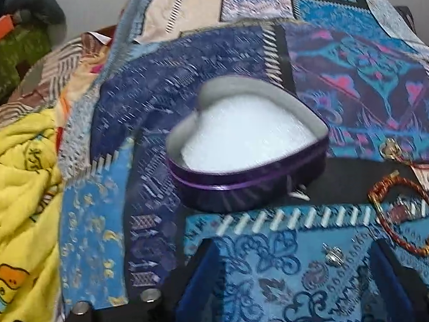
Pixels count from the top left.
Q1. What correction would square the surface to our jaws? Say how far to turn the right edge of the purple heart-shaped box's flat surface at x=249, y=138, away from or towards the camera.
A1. turn it 2 degrees towards the camera

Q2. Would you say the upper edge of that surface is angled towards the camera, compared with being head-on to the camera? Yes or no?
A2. no

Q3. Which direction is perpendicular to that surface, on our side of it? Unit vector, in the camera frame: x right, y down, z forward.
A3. [-0.19, -0.61, -0.77]

